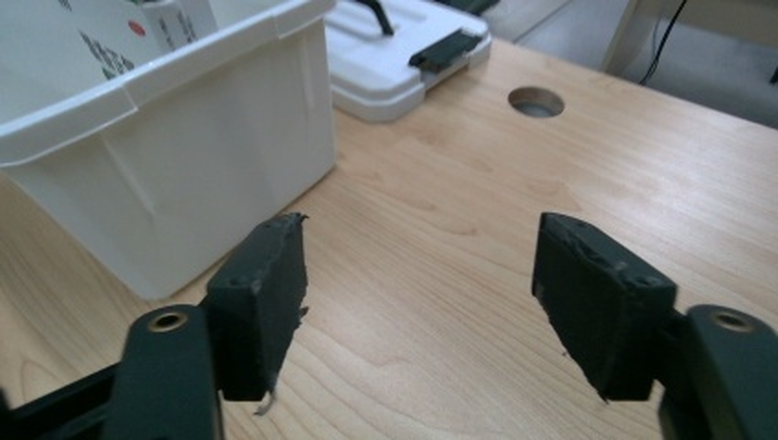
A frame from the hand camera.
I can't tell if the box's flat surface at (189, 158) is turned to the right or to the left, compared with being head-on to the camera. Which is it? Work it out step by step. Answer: Normal (right, down, forward): (0.78, 0.52, -0.34)
Result: To the right.
